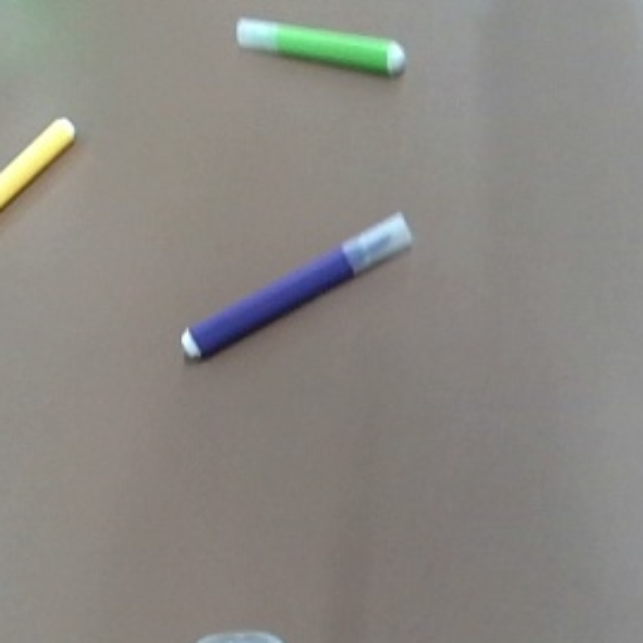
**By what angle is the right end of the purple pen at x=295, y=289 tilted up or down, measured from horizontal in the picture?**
29 degrees up.

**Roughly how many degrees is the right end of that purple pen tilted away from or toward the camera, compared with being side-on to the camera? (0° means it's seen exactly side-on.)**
4 degrees away.

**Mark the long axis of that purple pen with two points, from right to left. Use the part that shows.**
x=408, y=227 and x=185, y=350

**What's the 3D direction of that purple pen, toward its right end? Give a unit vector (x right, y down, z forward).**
(0.87, -0.48, 0.07)

